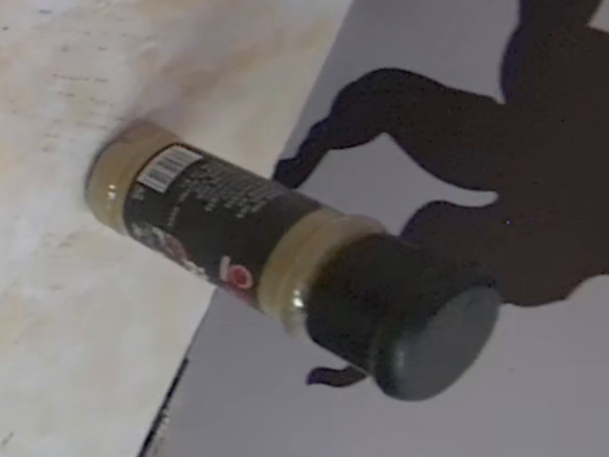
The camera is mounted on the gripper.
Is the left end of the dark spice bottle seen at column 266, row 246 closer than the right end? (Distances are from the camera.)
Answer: No
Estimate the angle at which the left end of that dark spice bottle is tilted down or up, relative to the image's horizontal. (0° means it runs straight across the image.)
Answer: 27° up
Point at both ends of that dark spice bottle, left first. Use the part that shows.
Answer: column 96, row 159 and column 478, row 354
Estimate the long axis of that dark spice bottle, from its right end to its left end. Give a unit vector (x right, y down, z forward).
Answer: [-0.79, -0.43, 0.44]
